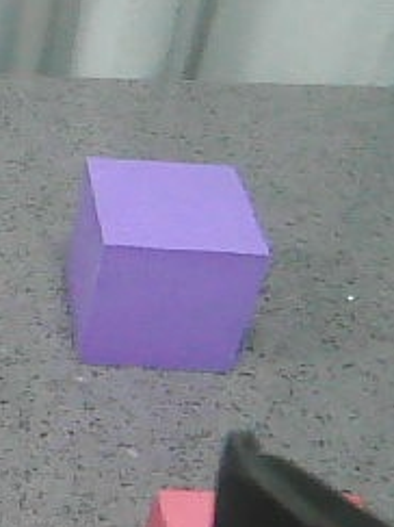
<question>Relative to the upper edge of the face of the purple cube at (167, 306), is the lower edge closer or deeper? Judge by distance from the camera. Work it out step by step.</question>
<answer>Normal (right, down, forward): (0.17, 0.60, -0.78)
Result: deeper</answer>
